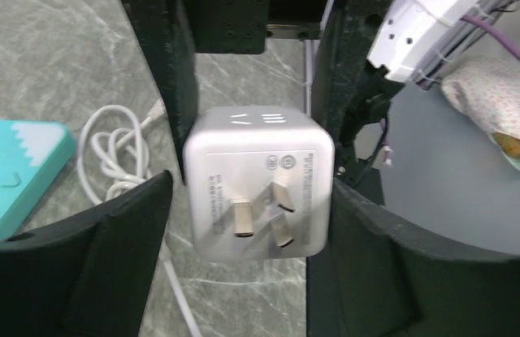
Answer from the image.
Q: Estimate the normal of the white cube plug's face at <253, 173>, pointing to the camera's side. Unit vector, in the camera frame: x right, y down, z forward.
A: x=0.08, y=0.34, z=-0.94
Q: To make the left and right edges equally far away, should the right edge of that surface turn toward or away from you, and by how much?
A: turn it toward me by 3 deg
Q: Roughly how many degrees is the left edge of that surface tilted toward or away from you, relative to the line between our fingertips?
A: toward by 5 deg
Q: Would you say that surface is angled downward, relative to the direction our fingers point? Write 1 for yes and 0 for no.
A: 0
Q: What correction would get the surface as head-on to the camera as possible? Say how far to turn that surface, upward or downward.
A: turn it up by 21 deg
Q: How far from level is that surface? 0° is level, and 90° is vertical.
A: 55 deg
